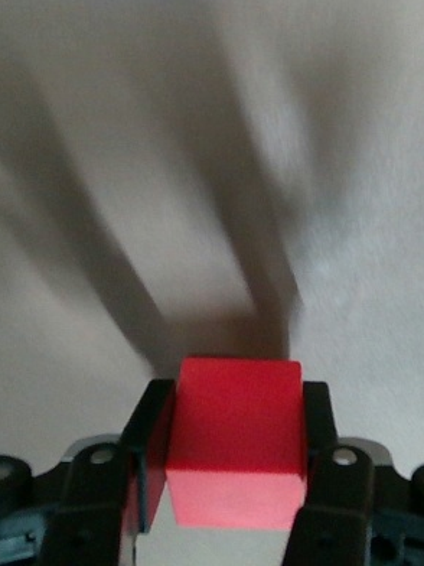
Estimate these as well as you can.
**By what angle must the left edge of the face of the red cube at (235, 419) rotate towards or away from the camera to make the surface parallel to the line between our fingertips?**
Turn it 2 degrees away from the camera

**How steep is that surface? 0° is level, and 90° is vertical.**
79 degrees

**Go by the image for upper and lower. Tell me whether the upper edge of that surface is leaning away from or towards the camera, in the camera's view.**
Away

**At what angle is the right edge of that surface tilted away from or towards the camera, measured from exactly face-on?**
2 degrees towards

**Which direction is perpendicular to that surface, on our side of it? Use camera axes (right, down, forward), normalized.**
(-0.05, -0.67, -0.74)

